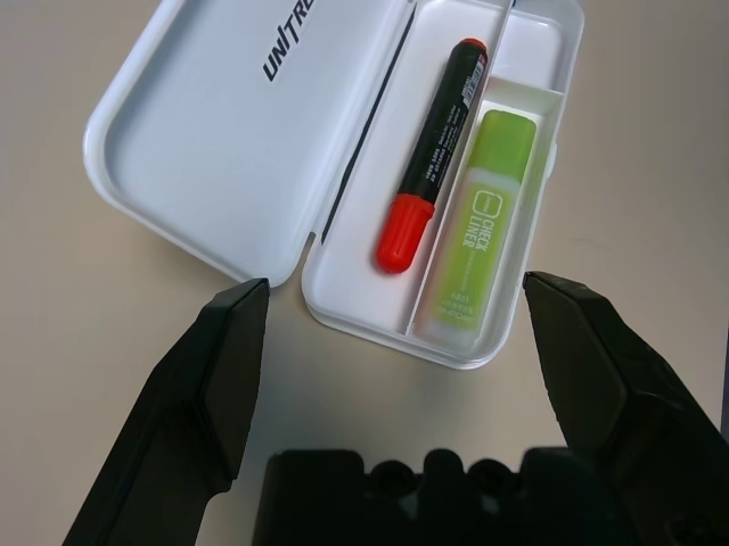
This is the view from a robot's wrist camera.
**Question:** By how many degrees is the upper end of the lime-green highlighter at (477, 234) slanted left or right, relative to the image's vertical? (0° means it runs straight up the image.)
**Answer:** Right by 16 degrees

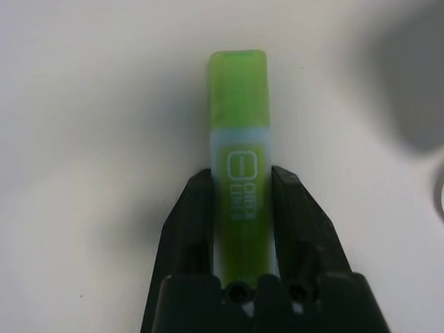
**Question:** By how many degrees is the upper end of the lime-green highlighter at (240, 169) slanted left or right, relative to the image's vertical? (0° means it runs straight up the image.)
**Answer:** Left by 1 degree

